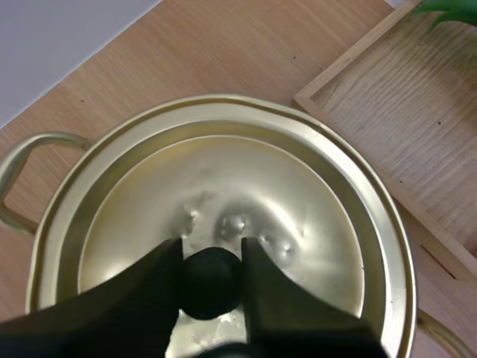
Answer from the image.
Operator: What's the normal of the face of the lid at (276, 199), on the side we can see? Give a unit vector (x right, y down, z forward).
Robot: (-0.04, -0.15, -0.99)
